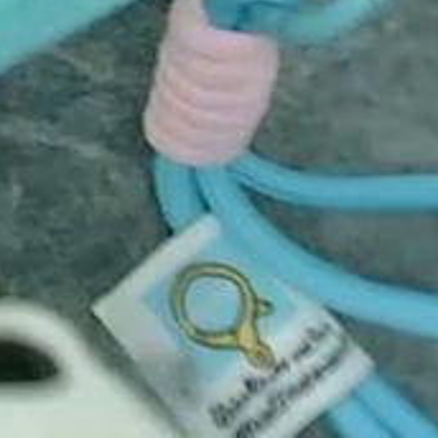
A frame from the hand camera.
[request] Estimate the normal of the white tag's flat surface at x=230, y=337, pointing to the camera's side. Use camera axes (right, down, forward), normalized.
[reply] x=0.19, y=-0.34, z=-0.92
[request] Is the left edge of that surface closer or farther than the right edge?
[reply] Closer.
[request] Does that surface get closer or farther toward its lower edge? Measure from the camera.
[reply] Closer.
